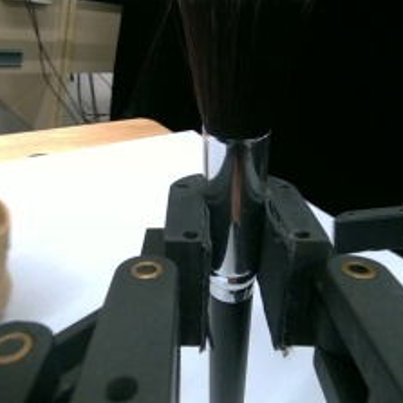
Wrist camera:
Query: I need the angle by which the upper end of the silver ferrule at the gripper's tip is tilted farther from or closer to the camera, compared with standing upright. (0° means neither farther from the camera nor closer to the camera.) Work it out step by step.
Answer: Ends: upper (241, 132); lower (232, 302)
Axis, lower to upper (right, down, forward): [0.01, -0.89, -0.45]
Up: [0.26, -0.82, -0.50]
Result: 0 degrees
